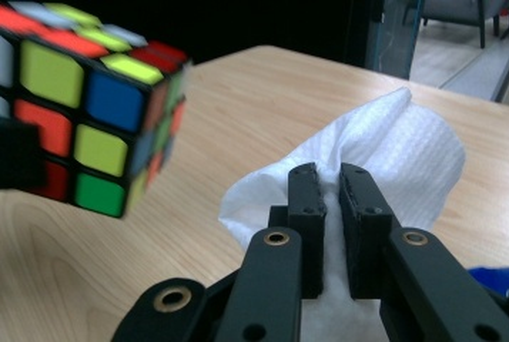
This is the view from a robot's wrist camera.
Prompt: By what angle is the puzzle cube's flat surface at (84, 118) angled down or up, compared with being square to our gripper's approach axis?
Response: Down by 10°.

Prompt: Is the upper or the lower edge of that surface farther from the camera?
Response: Lower.

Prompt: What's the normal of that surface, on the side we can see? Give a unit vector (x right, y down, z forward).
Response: x=-0.07, y=0.46, z=-0.88

